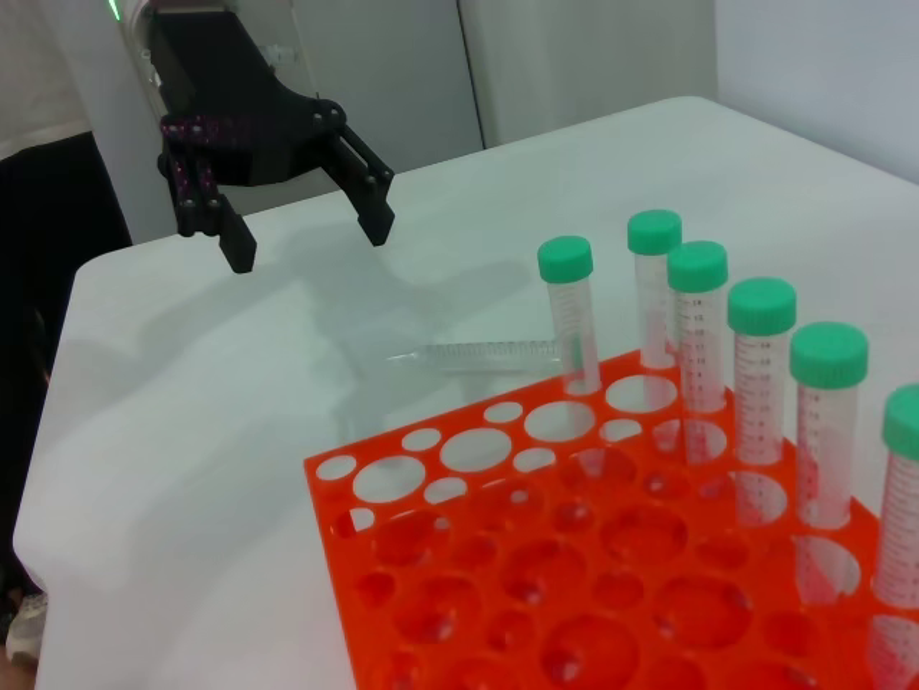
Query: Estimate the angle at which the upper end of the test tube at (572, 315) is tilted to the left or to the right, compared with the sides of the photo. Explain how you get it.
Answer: Ends: upper (560, 236); lower (584, 393)
Result: 9° left
